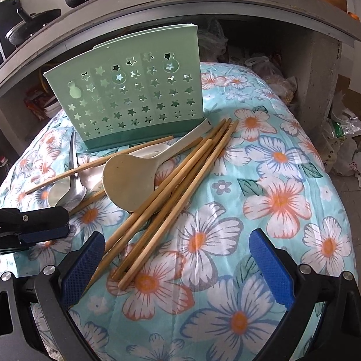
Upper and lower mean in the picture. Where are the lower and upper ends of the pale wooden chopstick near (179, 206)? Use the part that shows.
(120, 288) and (236, 121)

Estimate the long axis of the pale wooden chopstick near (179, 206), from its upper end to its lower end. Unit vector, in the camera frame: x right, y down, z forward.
[-0.53, 0.71, -0.46]

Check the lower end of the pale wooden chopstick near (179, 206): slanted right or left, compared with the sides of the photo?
left

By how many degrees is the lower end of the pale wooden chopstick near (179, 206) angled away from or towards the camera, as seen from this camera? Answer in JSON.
{"direction": "towards", "degrees": 30}

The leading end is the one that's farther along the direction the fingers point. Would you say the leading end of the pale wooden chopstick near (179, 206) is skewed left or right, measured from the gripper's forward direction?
right

